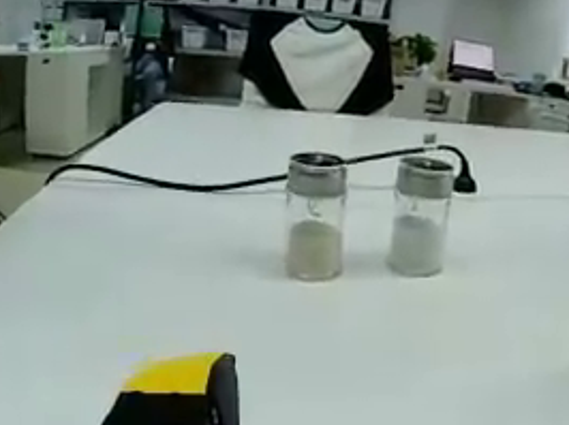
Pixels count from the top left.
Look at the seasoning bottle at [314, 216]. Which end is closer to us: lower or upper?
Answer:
The upper end.
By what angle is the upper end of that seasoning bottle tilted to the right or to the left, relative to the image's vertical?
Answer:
0 degrees.
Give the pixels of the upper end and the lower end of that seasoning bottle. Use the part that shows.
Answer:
[316, 153] and [315, 280]
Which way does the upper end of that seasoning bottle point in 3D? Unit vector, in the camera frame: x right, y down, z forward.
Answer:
[0.00, -0.95, -0.32]
